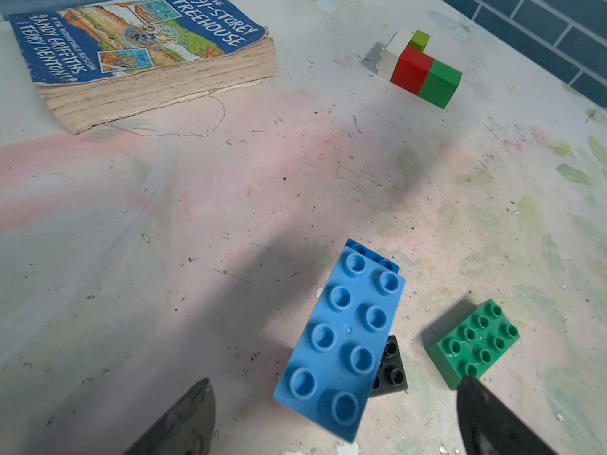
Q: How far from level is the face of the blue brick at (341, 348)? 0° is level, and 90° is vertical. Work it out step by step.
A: Normal (right, down, forward): [0.04, -0.49, -0.87]
Up: [0.11, -0.48, -0.87]
Result: 4°.
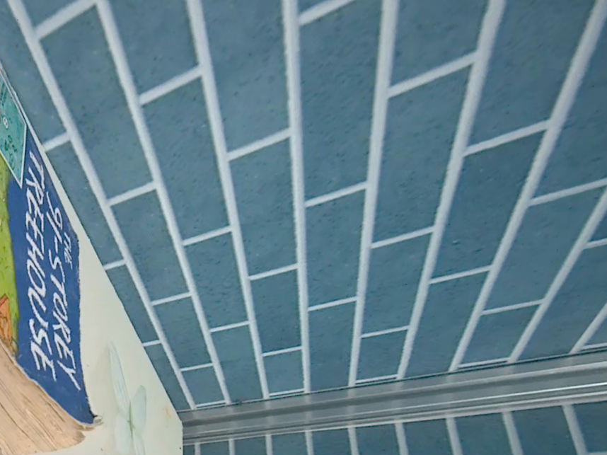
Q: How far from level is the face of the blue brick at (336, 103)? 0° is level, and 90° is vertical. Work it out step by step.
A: Normal (right, down, forward): [0.19, 0.74, -0.65]
Up: [0.98, -0.20, 0.04]
Result: 89°.
